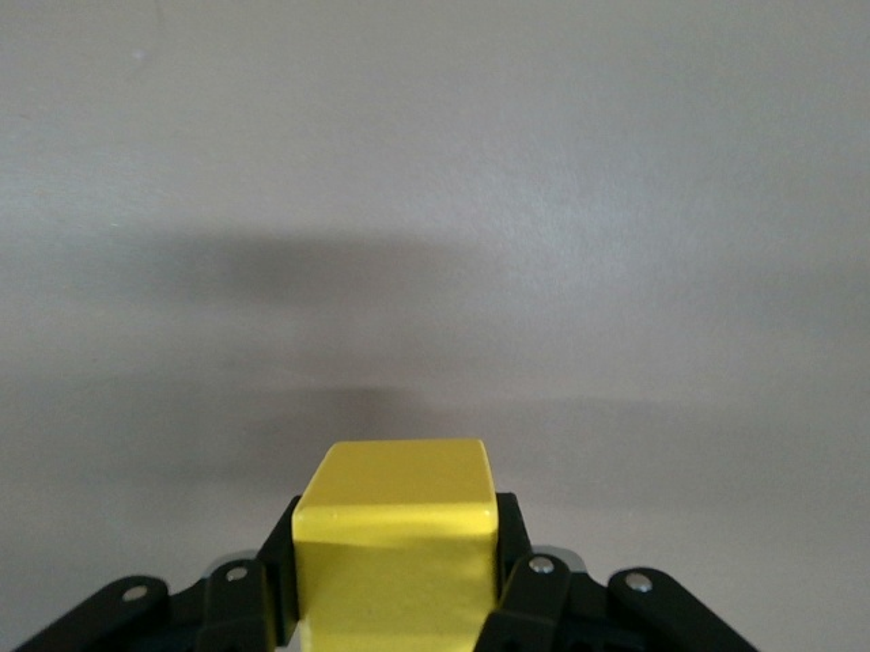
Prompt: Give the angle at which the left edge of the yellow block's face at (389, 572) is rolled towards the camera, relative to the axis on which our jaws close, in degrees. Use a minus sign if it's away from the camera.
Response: -2

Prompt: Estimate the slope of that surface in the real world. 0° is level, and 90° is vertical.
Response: 2°

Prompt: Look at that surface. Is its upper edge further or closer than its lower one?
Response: closer

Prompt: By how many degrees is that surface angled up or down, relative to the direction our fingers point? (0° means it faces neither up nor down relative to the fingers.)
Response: 3° down

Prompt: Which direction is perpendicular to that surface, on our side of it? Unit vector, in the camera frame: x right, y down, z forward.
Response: (-0.02, 0.17, -0.99)

